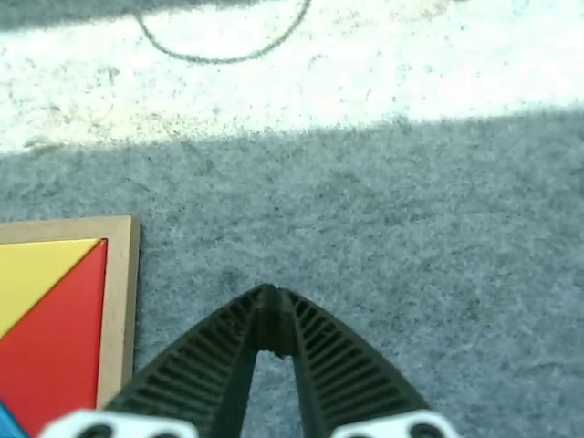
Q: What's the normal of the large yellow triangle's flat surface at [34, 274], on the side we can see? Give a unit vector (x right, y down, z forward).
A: x=-0.08, y=-0.26, z=-0.96
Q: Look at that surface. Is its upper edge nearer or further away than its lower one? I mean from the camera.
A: further away
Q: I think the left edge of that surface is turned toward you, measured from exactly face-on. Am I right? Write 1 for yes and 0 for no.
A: 0
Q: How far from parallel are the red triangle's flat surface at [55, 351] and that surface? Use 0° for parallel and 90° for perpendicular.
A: 2 deg
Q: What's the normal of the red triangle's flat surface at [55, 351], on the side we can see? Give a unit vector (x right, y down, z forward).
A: x=-0.05, y=-0.24, z=-0.97
